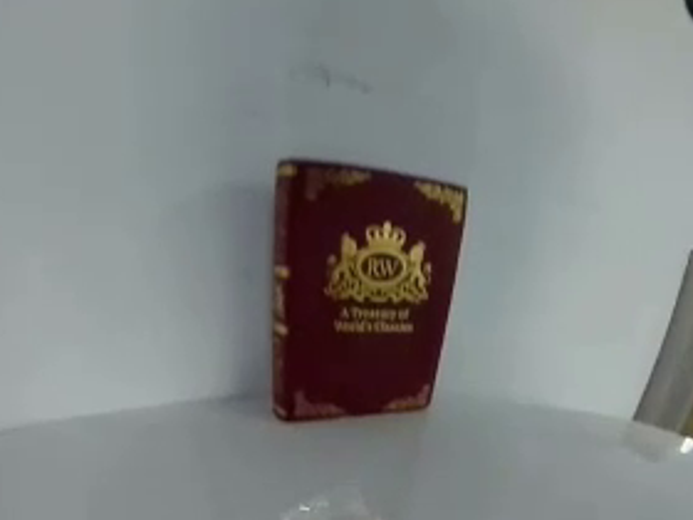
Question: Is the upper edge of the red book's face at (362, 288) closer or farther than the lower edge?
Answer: Closer

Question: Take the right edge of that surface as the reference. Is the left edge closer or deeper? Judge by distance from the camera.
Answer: Closer

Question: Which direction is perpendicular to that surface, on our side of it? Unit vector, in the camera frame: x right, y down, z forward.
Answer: (0.31, 0.10, -0.94)

